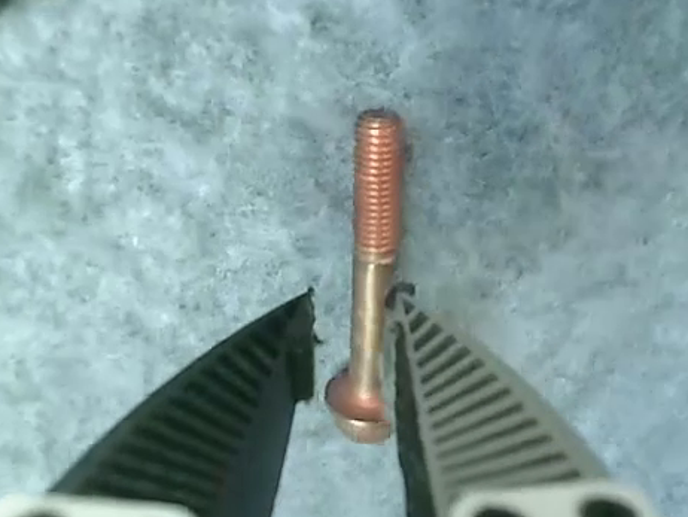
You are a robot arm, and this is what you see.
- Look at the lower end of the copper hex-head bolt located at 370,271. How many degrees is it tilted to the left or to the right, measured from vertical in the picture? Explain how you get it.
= Ends: lower 353,441; upper 387,109
Result: 6° to the left
